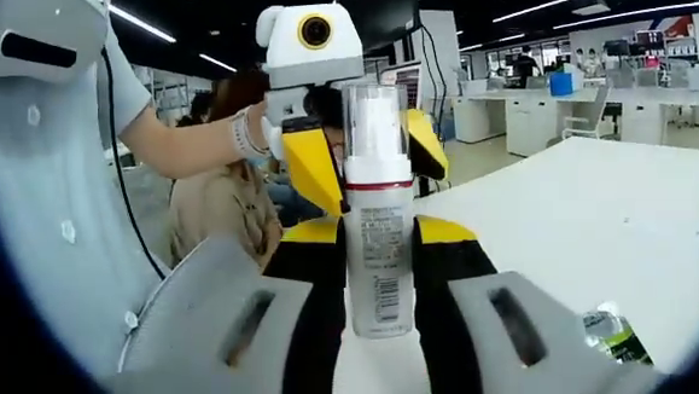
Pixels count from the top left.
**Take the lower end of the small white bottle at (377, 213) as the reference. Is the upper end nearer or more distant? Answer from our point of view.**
nearer

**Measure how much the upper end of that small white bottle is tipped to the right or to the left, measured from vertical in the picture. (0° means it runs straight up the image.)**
3 deg left

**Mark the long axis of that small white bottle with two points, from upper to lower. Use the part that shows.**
(370, 85) and (385, 337)

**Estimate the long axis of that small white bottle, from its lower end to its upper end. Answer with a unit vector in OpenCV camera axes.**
(-0.05, -0.99, -0.16)

